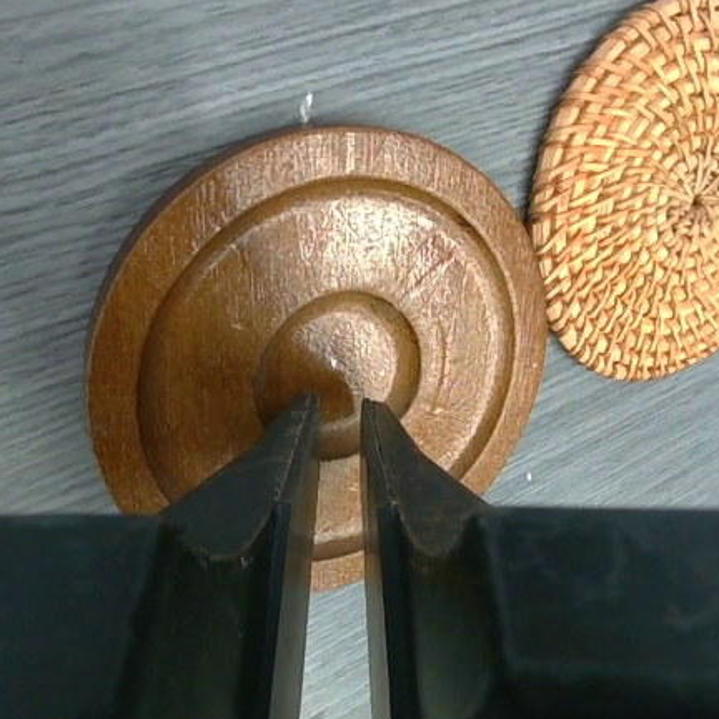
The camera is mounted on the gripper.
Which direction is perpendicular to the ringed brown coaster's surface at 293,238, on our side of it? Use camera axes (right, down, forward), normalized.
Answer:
[0.40, 0.36, -0.84]
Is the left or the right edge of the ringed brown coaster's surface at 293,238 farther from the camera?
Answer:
The right edge
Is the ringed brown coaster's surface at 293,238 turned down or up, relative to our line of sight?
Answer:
Down
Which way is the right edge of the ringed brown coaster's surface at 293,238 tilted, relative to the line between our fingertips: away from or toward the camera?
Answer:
Away from the camera
